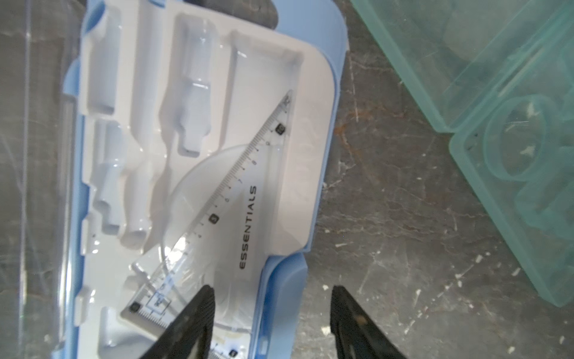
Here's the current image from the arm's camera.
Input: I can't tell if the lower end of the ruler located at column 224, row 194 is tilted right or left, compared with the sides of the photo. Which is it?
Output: Left
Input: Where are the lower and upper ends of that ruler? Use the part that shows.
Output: column 132, row 323 and column 295, row 94
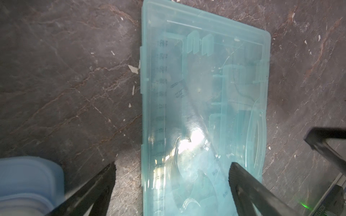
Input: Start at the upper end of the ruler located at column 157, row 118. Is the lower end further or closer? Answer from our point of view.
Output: Further
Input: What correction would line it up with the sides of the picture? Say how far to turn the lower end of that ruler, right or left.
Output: Turn it 1° right
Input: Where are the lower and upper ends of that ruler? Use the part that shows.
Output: column 155, row 215 and column 159, row 36
